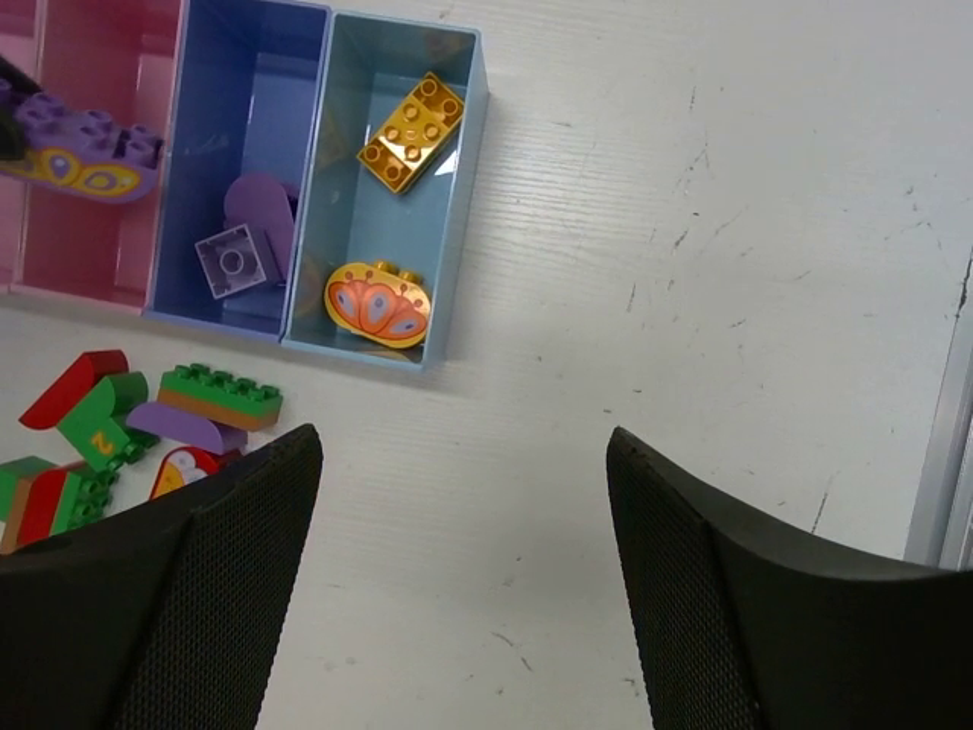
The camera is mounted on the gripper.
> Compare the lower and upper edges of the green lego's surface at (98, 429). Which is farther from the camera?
lower
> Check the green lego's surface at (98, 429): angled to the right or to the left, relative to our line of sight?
left
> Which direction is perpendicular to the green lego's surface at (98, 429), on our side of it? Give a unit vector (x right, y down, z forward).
[-0.07, 0.07, -0.99]
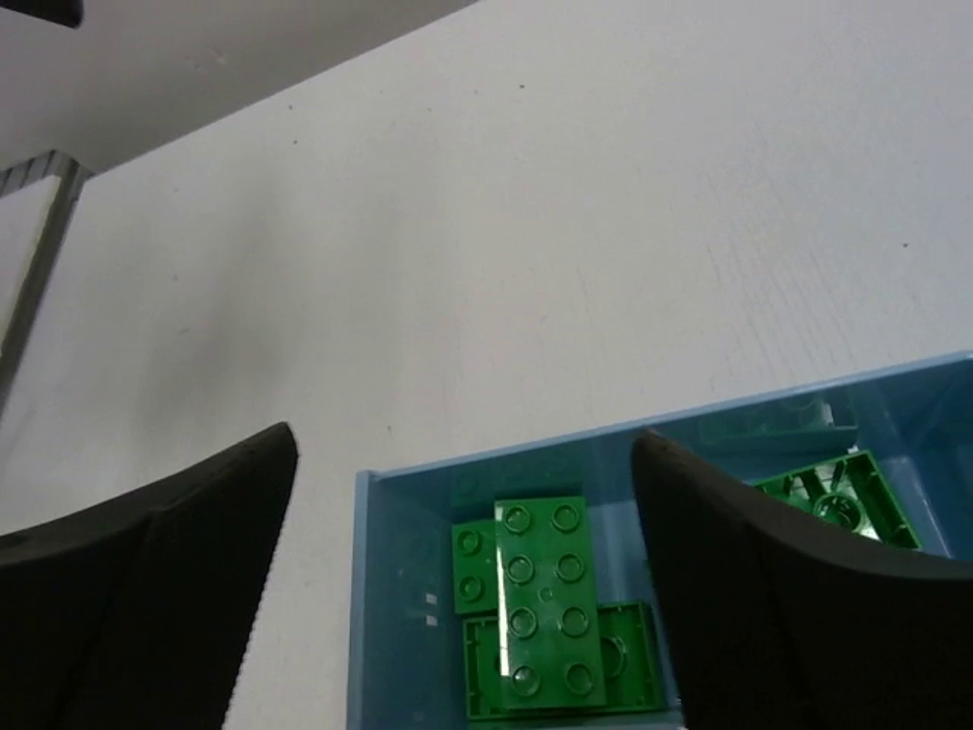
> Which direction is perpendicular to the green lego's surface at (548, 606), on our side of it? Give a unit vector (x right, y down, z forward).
[-0.17, -0.43, -0.89]
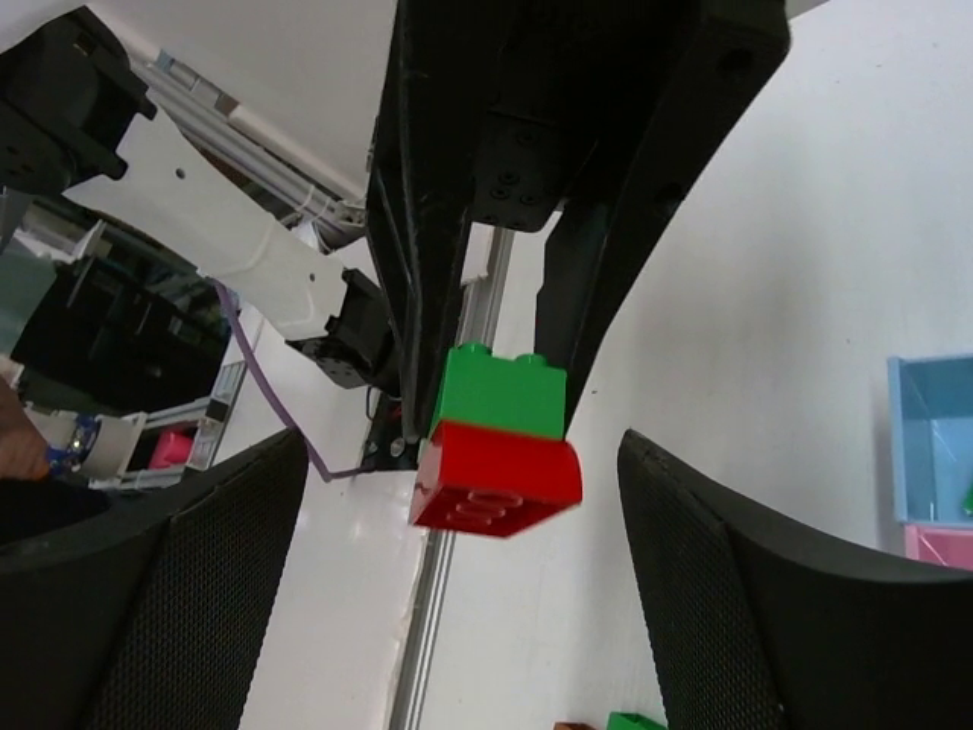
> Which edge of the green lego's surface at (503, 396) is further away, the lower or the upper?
upper
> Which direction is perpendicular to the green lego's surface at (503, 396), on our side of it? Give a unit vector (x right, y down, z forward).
[0.25, -0.38, -0.89]
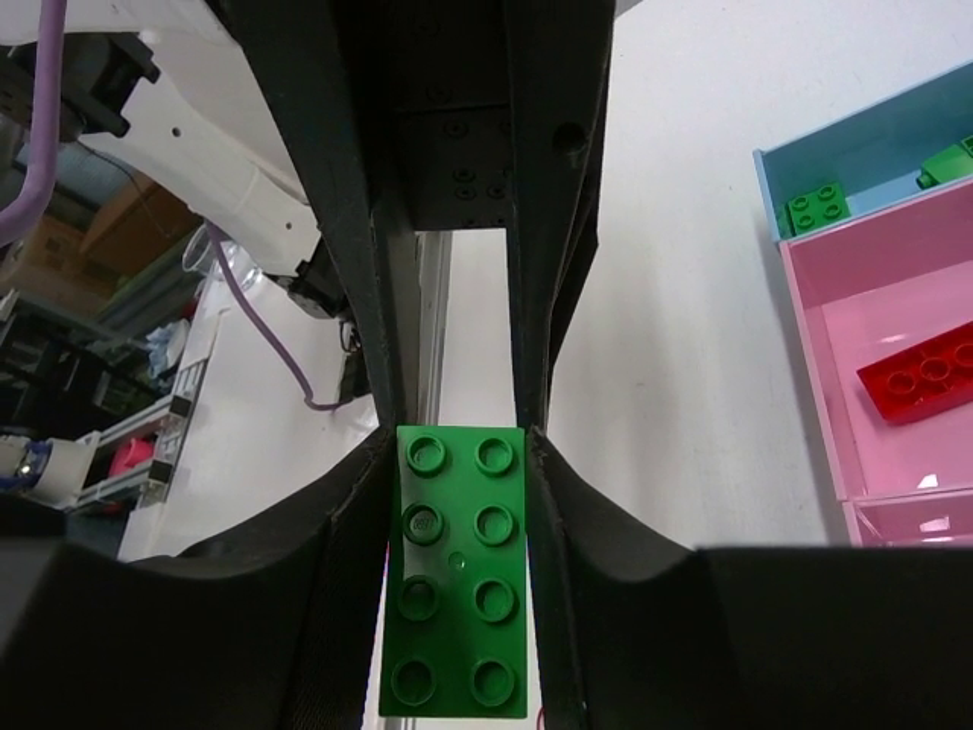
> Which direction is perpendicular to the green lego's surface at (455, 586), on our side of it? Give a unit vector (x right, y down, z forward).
[0.01, -0.37, -0.93]
